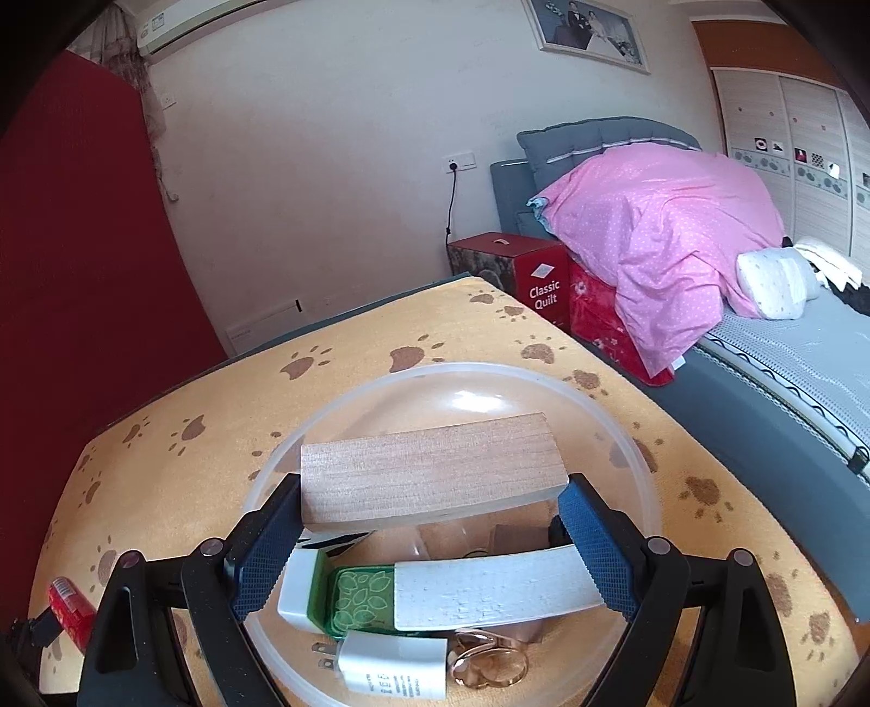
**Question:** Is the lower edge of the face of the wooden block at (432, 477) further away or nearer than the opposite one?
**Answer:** Nearer.

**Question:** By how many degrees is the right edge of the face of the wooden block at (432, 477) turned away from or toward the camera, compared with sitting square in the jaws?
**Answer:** 0°.

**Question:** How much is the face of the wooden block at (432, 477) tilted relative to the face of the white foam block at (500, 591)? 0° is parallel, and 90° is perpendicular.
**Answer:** 7°.

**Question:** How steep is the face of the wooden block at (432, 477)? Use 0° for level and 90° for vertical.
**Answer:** 20°.

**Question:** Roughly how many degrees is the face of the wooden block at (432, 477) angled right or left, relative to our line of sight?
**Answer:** 1° left.

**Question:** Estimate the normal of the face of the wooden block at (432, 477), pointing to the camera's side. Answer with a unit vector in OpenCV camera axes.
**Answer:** [0.00, -0.65, -0.76]

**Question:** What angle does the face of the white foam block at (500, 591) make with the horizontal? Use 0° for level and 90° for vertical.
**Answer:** 14°.

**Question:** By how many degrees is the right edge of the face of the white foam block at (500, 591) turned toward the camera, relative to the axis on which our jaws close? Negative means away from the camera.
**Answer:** 2

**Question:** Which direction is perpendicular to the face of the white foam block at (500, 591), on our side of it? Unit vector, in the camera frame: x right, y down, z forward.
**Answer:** [-0.04, -0.73, -0.68]

